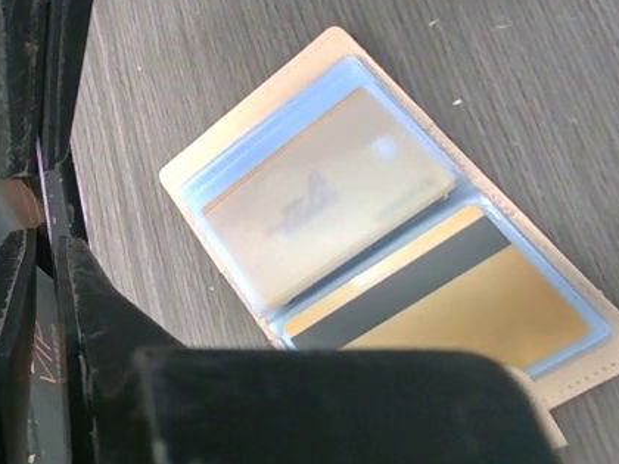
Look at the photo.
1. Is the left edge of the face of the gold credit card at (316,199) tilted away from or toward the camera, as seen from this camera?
away from the camera
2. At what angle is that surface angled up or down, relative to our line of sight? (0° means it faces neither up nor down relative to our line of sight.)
up by 6 deg
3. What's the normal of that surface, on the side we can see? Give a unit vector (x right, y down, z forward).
[-0.19, -0.07, -0.98]
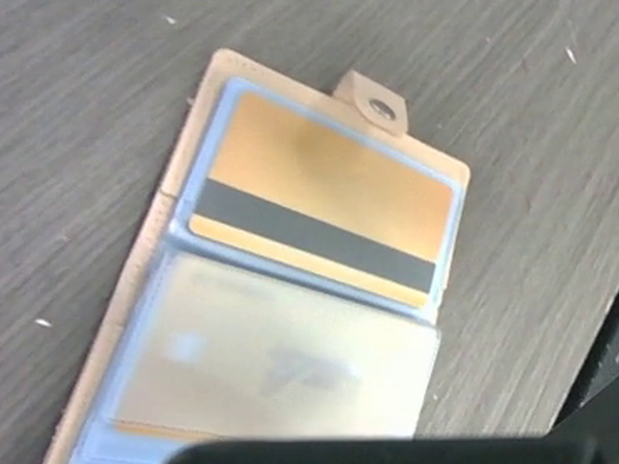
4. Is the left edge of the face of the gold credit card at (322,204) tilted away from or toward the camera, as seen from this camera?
toward the camera
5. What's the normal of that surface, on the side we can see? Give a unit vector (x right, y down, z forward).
[0.40, -0.21, -0.89]
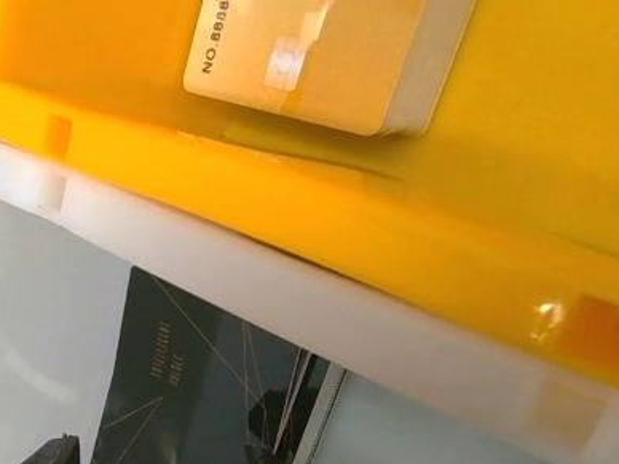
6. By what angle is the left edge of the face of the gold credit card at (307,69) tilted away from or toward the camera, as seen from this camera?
away from the camera by 29 deg
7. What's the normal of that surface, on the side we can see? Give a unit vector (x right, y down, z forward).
[-0.46, -0.07, -0.89]
